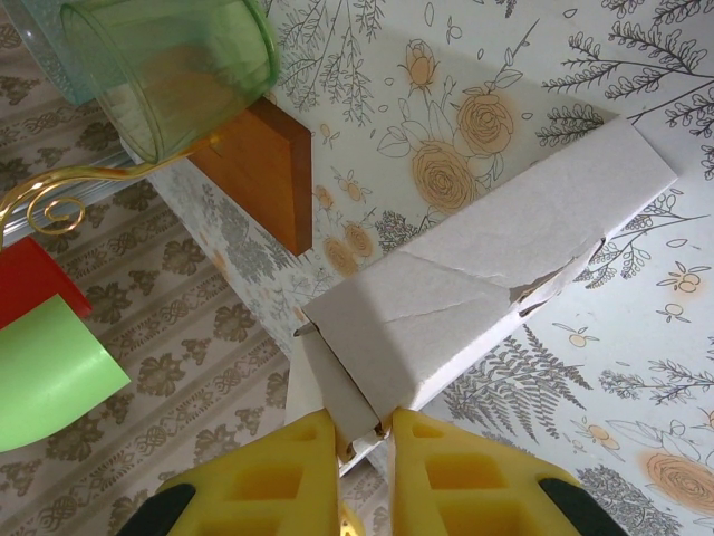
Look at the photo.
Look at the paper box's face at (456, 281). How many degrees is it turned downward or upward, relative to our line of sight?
25° upward.
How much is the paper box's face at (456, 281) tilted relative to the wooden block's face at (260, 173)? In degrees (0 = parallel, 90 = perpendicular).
84°.
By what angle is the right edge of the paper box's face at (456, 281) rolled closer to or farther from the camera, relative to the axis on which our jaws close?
7° farther from the camera.
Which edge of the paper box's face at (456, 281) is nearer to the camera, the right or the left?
The left edge.
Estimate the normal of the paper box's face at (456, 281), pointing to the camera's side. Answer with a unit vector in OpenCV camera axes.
x=0.10, y=-0.43, z=-0.90
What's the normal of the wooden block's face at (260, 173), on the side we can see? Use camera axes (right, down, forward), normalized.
x=-0.70, y=0.55, z=-0.46
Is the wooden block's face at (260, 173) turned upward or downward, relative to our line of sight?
Downward.
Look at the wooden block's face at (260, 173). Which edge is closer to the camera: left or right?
The right edge.
